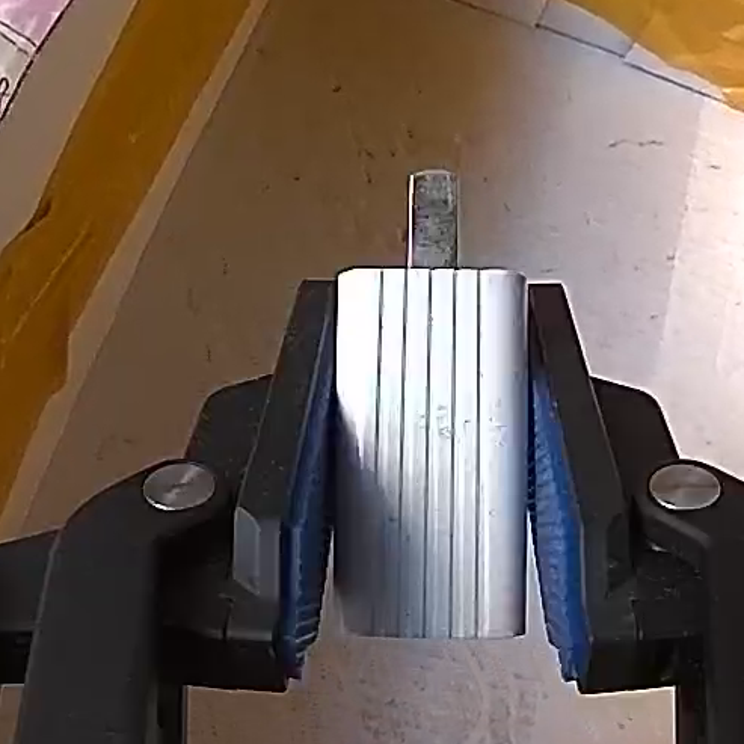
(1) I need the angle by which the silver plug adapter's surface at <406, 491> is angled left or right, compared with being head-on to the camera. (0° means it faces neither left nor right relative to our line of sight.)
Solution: 1° left
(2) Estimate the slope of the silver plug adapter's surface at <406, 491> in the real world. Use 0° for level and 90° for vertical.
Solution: 21°
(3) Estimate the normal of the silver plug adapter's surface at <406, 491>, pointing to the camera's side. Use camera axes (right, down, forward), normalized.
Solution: (-0.05, 0.04, -1.00)
